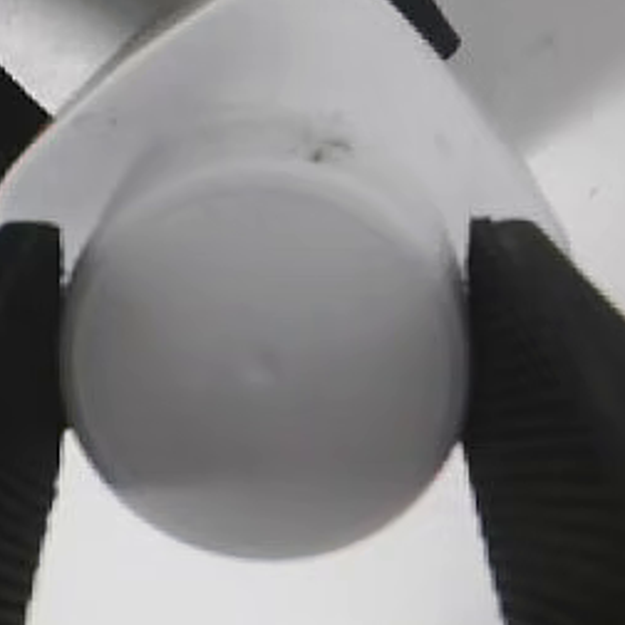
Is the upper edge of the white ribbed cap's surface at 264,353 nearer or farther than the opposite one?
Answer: Nearer.
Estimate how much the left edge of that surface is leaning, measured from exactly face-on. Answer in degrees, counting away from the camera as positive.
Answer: 8
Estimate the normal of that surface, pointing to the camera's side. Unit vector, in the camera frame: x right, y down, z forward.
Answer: x=-0.10, y=0.37, z=-0.93
